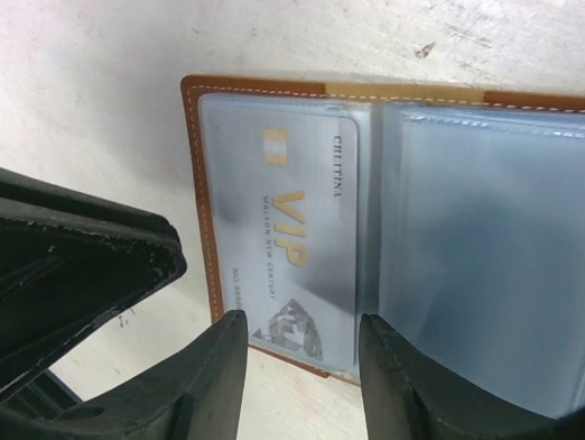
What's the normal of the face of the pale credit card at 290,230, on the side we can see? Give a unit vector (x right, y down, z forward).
[-0.60, 0.30, -0.74]
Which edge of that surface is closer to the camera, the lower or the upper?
the upper edge
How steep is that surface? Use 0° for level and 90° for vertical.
3°
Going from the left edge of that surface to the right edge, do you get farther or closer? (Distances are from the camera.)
closer
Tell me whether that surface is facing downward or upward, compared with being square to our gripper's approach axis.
upward
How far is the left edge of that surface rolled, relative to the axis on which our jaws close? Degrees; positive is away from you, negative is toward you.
35
